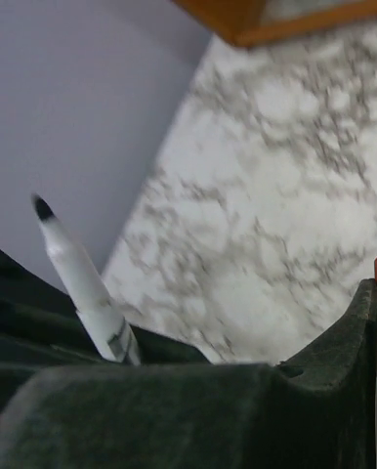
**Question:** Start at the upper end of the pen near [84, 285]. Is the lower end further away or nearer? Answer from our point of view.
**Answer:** Further away.

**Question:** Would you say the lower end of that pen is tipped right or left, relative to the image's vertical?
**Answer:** Right.

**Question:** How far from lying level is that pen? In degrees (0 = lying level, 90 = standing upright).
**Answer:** 42°.

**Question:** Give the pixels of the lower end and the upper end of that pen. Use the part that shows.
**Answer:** [130, 368] and [34, 194]

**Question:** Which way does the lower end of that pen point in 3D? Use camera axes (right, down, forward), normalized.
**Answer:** (0.31, 0.89, 0.34)

